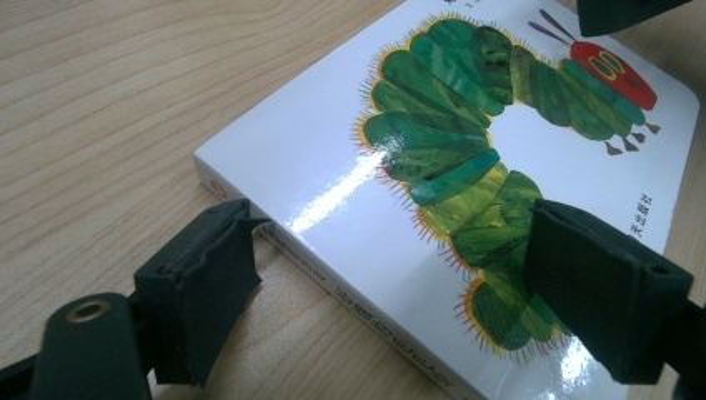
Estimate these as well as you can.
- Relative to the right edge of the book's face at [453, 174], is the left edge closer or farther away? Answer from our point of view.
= Closer.
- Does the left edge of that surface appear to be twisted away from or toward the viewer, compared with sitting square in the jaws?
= Toward.
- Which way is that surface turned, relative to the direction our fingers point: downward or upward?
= Up.
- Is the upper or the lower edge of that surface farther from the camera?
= The upper edge.
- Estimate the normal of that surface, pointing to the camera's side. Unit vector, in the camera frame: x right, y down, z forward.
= [0.22, -0.43, -0.87]
